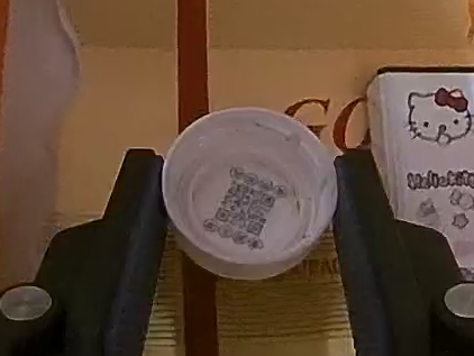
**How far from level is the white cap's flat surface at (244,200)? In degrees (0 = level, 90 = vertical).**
12°

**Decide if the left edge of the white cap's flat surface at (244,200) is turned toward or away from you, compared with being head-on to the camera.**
toward

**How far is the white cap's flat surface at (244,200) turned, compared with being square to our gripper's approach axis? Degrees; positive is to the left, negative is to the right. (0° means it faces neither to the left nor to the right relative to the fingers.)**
-10

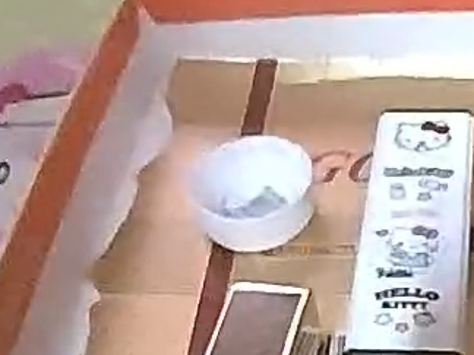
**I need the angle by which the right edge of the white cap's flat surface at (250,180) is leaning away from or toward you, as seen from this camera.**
toward by 15°

